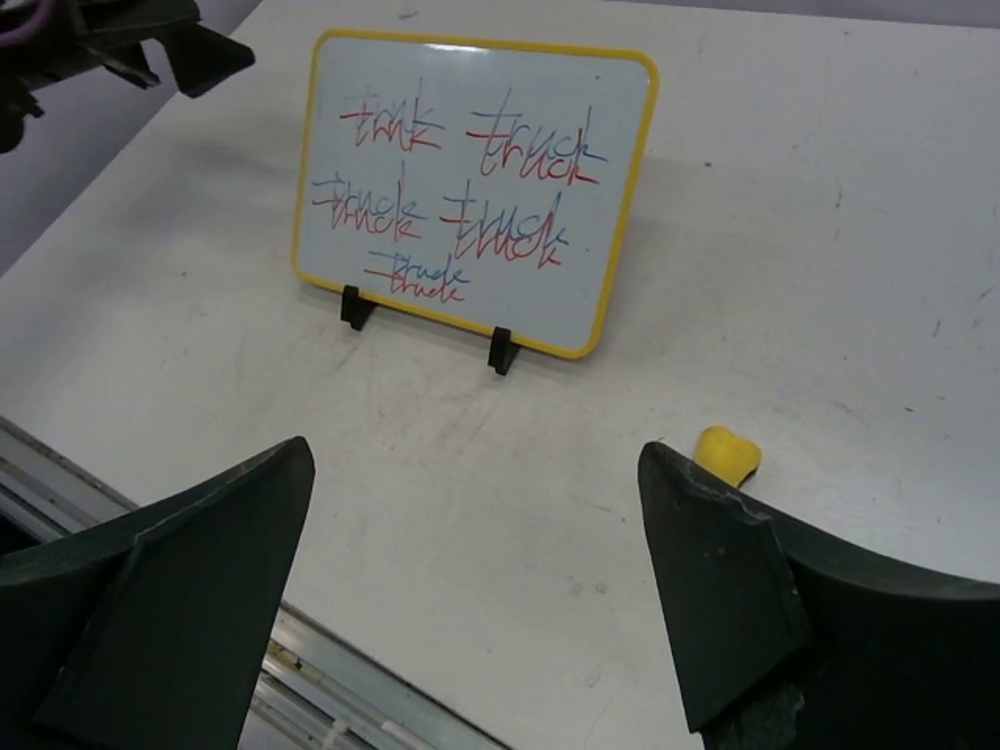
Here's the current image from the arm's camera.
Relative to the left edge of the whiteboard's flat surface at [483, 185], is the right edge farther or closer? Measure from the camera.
closer
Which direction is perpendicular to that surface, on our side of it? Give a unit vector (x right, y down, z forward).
(-0.44, 0.15, -0.89)
